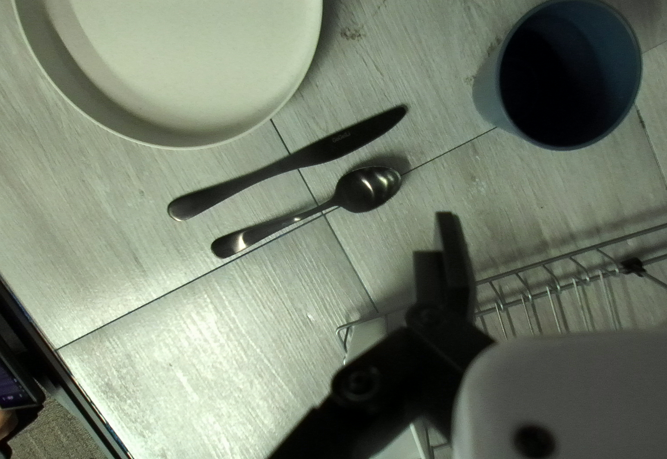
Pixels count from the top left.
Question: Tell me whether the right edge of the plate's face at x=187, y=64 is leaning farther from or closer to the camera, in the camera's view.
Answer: Closer to the camera.

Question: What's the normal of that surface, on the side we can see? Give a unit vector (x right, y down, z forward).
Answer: [-0.12, 0.21, -0.97]

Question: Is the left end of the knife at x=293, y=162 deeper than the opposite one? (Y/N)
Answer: Y

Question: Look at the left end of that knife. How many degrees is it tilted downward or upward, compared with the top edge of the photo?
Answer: 22 degrees downward.

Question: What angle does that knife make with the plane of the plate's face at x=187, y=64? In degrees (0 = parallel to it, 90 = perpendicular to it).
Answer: 1 degree.

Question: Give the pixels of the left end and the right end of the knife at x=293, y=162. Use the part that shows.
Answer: x=168, y=213 and x=408, y=114

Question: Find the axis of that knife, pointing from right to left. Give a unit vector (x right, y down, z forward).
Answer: [-0.91, 0.36, 0.21]

